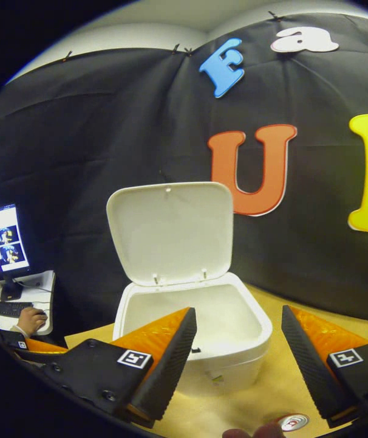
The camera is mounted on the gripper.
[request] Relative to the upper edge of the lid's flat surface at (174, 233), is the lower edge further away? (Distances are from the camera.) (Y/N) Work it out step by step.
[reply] Normal (right, down, forward): [0.09, 0.32, -0.94]
Result: Y
